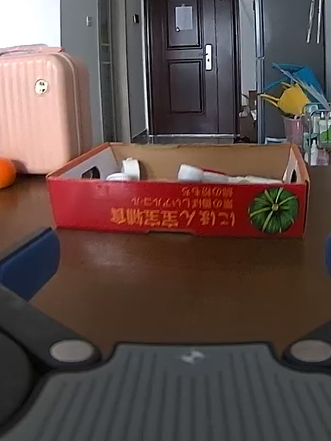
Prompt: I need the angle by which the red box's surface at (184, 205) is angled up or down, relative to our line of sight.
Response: Down by 24°

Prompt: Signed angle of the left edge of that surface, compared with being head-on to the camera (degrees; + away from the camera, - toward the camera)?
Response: 11

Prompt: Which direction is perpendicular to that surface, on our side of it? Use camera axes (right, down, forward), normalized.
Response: [-0.22, 0.44, -0.87]

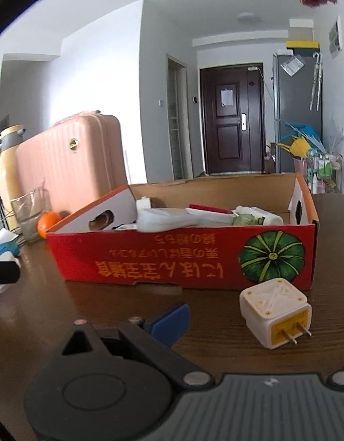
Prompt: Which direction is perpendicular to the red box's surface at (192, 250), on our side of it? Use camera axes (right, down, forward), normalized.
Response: [-0.37, 0.42, -0.83]

